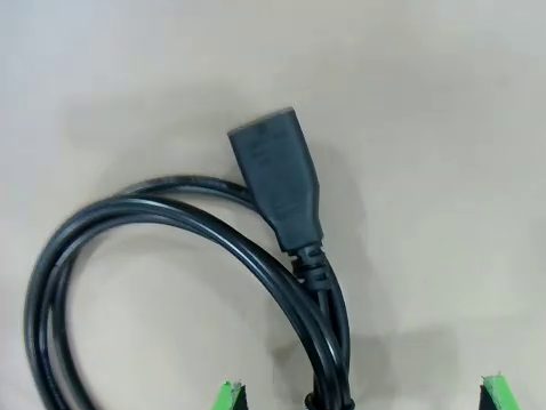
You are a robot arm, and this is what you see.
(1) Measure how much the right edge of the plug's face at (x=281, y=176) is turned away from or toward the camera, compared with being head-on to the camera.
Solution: 3° toward the camera
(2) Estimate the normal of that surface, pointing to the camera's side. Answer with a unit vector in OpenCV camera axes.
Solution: x=-0.07, y=0.02, z=-1.00
